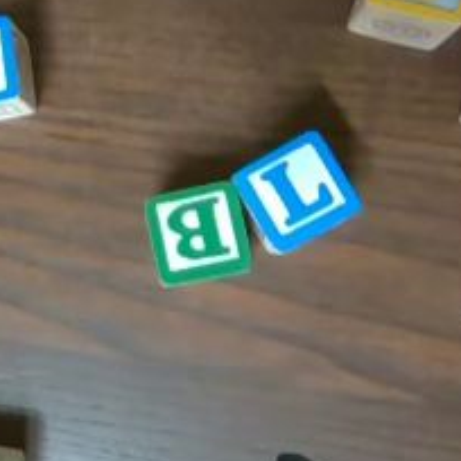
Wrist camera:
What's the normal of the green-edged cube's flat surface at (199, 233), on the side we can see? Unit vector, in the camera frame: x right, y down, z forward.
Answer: [0.04, -0.03, -1.00]
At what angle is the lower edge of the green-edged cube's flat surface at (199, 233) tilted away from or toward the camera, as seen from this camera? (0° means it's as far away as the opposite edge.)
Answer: 2 deg toward the camera
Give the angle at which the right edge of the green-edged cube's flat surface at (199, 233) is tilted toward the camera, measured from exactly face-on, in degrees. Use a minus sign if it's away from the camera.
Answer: 0
